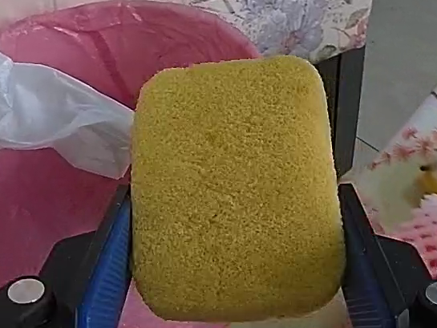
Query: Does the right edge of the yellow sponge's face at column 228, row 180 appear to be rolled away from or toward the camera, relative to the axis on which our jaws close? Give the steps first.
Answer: Normal (right, down, forward): [-0.17, -0.40, -0.90]
Line between the fingertips: [1.00, 0.01, -0.03]
Result: Toward the camera.
